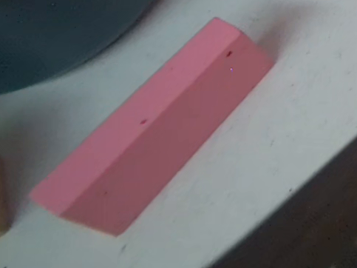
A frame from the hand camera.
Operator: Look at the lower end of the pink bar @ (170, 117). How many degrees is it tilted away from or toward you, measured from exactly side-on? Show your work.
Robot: Ends: lower (72, 221); upper (247, 35)
Axis, upper to lower (right, down, forward): (-0.60, 0.80, 0.02)
Result: Away from me by 1 degree
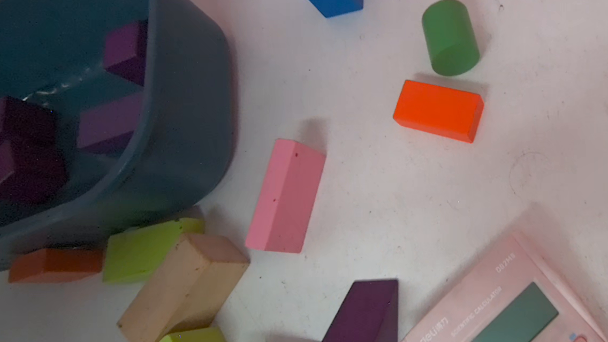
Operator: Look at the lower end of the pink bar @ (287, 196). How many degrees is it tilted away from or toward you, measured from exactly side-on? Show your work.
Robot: Ends: lower (271, 252); upper (302, 143)
Axis, upper to lower (right, down, forward): (-0.26, 0.96, -0.10)
Result: Toward me by 2 degrees
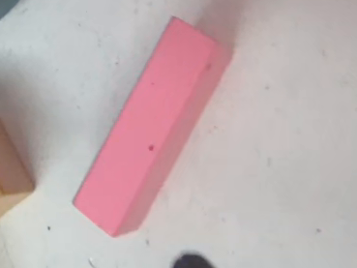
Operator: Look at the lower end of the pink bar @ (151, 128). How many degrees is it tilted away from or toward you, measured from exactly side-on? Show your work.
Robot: Ends: lower (101, 228); upper (200, 30)
Axis, upper to lower (right, down, forward): (-0.49, 0.87, 0.10)
Result: Away from me by 7 degrees
